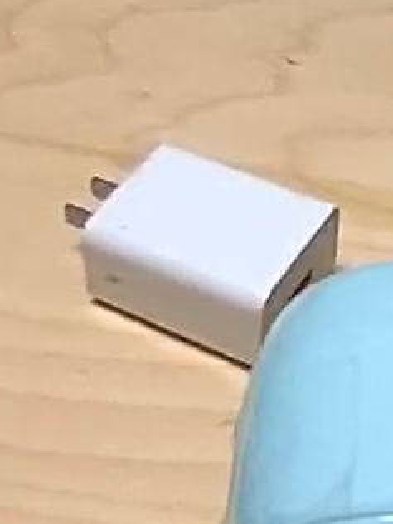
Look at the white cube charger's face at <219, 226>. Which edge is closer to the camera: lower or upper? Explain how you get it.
Normal (right, down, forward): (-0.03, -0.70, -0.71)
Result: Lower.

